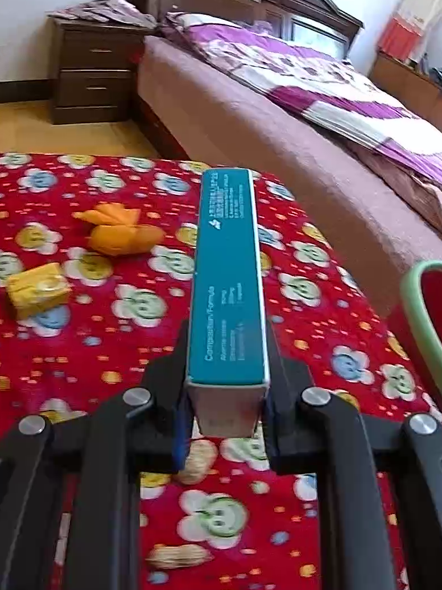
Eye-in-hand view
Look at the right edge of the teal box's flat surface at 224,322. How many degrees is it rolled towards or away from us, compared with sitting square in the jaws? Towards by 2 degrees
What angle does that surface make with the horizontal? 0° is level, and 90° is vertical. 20 degrees
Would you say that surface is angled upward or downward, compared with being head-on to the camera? Up
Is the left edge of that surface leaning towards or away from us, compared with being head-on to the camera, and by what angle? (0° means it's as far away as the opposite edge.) Away by 2 degrees
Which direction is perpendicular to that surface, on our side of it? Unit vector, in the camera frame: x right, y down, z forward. [-0.04, -0.54, -0.84]
